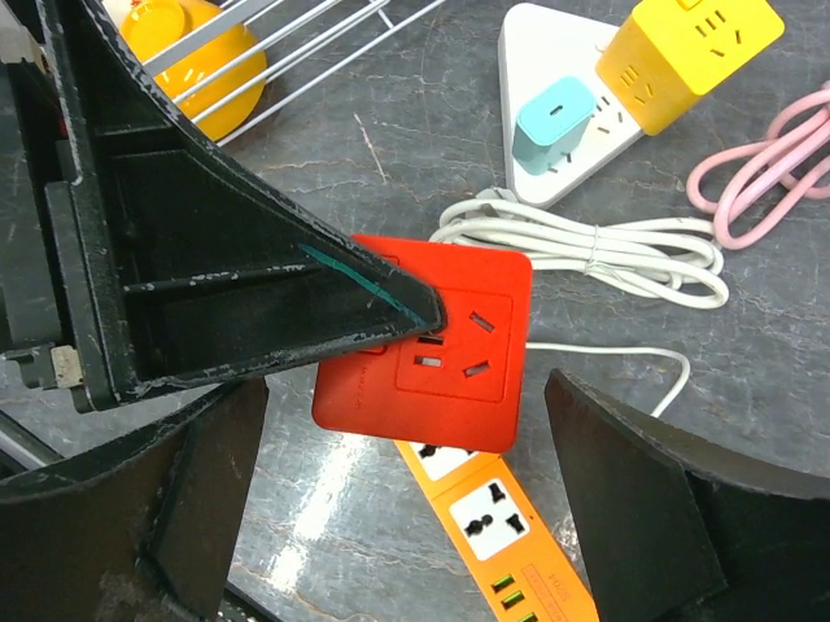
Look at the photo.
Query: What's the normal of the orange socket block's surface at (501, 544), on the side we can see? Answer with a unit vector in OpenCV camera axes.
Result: (-0.17, -0.22, -0.96)
